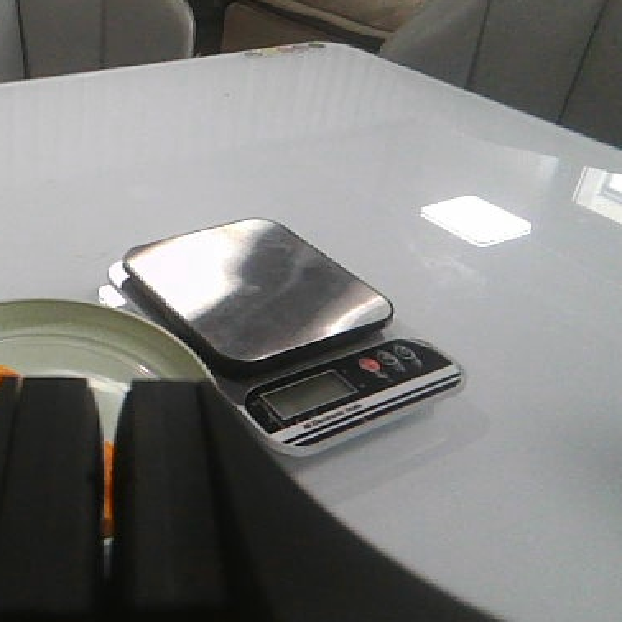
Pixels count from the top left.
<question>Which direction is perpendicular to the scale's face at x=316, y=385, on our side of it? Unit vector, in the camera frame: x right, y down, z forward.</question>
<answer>(0.25, -0.76, -0.61)</answer>
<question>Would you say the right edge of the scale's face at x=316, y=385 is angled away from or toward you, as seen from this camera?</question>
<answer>away from me</answer>
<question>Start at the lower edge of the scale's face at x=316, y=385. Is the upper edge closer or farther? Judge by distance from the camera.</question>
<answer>farther</answer>
